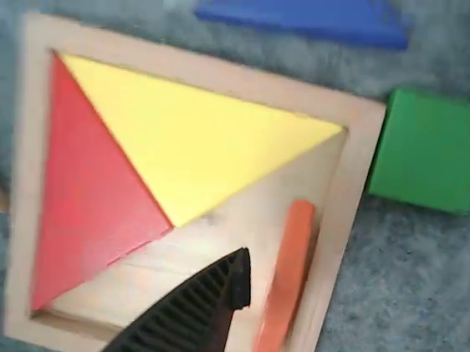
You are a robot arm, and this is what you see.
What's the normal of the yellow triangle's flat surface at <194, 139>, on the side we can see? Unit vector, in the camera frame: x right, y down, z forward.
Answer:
(-0.14, 0.13, -0.98)
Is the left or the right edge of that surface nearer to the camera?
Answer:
The right edge.
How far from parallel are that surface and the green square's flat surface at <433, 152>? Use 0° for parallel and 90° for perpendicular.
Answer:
2 deg.
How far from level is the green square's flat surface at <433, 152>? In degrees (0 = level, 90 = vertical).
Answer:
2 deg.
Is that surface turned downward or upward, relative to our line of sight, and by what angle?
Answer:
2 deg downward.
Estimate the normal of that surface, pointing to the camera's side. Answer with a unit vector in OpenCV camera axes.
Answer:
(-0.14, 0.09, -0.99)
